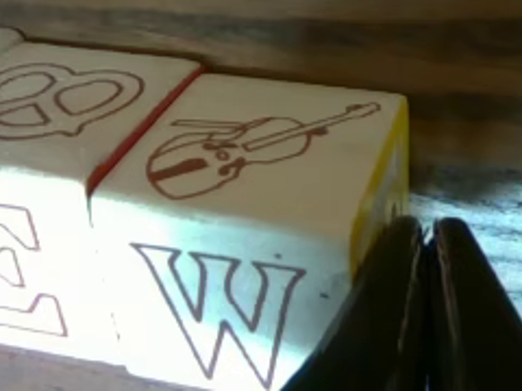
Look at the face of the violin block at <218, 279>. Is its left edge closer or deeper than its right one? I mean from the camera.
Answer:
Deeper
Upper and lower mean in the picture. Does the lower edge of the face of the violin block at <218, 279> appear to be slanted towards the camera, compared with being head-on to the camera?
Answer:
No
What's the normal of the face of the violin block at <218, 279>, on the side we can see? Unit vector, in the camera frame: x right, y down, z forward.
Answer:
x=-0.35, y=0.59, z=-0.73
